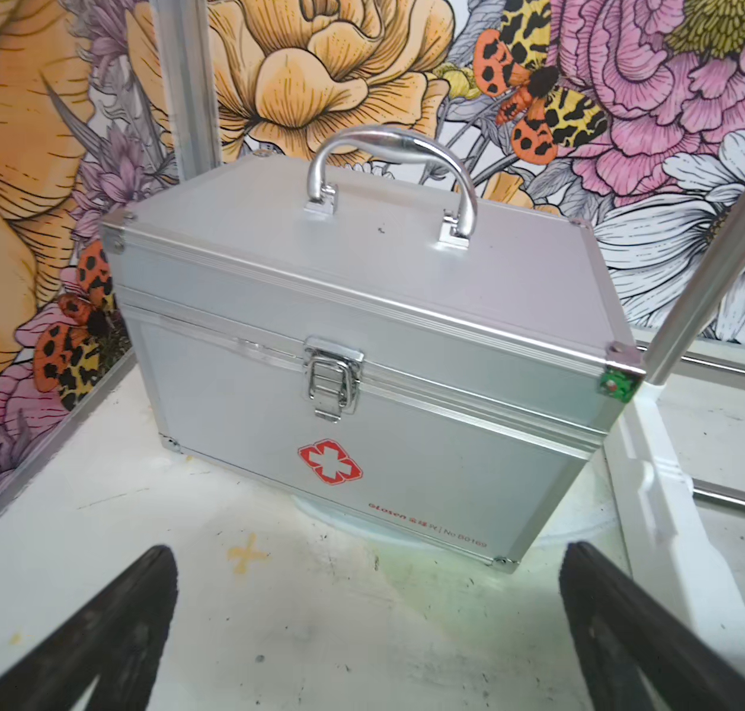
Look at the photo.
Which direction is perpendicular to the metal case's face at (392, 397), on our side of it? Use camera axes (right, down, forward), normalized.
(-0.26, 0.57, -0.78)
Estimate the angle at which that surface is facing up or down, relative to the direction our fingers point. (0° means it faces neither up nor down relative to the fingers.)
7° down
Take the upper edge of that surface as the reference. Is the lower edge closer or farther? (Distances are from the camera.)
farther
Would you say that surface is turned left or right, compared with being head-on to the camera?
left
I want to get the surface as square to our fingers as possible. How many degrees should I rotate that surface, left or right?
turn it 15° right
